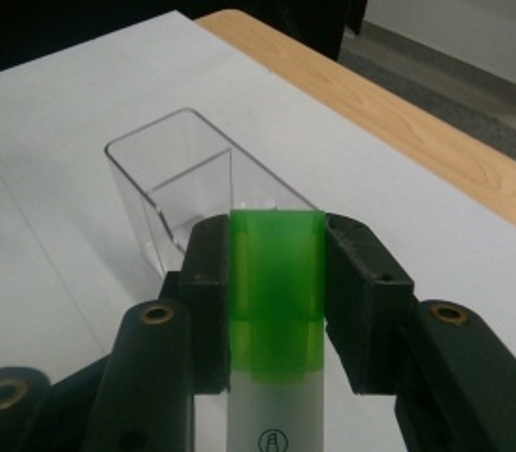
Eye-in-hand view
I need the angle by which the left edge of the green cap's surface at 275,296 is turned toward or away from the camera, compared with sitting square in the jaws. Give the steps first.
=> Normal (right, down, forward): x=0.05, y=-0.11, z=-0.99
Line between the fingertips: x=1.00, y=0.01, z=0.05
Result: 0°
